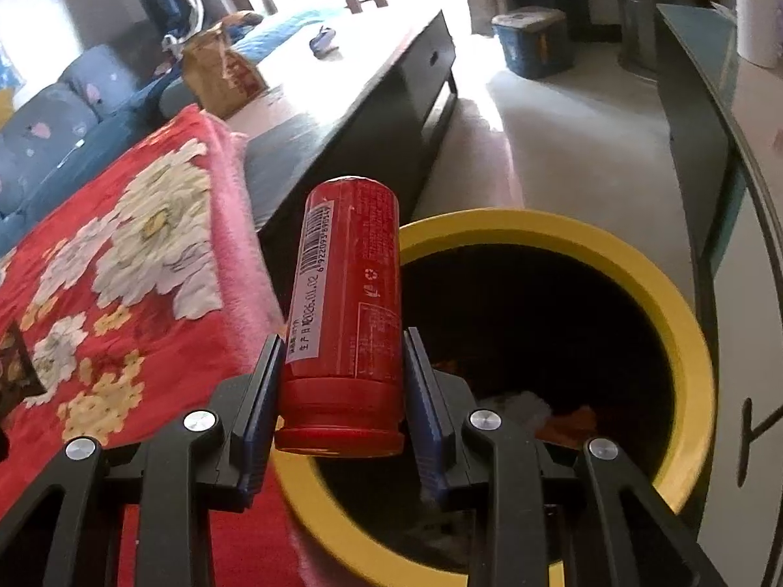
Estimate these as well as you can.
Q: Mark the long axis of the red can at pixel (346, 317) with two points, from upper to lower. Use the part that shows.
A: (351, 177) and (339, 456)
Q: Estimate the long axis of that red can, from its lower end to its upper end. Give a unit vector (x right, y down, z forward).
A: [-0.02, -0.87, 0.49]
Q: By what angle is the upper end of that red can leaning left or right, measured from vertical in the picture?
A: 2° right
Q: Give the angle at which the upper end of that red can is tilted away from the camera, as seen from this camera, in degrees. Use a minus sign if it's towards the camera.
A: 30
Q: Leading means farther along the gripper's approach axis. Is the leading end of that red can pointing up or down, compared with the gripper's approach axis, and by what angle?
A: 40° up
